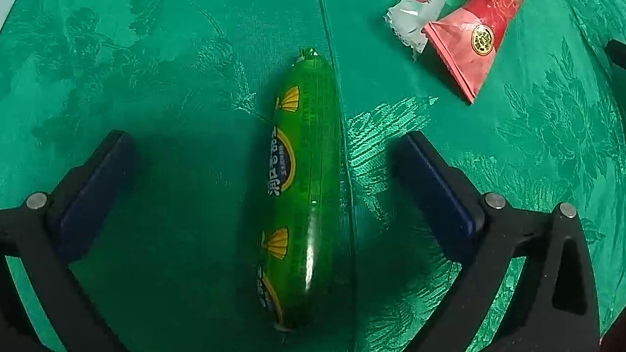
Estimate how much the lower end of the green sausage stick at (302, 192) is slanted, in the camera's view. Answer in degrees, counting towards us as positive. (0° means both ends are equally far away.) 11
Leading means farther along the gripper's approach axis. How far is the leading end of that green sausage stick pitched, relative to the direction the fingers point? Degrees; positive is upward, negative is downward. 39
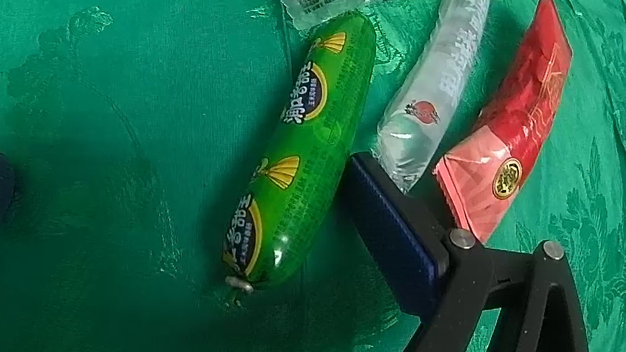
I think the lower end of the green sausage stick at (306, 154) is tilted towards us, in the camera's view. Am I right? yep
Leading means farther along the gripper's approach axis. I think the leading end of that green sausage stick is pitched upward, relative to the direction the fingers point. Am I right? yep
